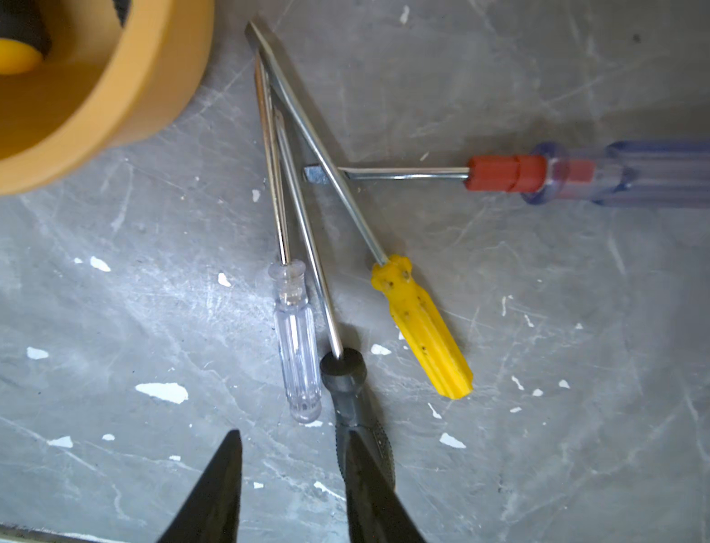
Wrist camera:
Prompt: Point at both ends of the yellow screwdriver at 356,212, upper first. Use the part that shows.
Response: 247,23 and 462,397

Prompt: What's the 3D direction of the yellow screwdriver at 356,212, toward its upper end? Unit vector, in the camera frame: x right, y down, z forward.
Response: x=-0.50, y=-0.81, z=-0.31

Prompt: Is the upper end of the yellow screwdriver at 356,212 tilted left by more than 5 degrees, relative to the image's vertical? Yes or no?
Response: Yes

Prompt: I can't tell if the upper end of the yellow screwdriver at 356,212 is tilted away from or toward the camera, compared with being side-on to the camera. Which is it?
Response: Toward the camera

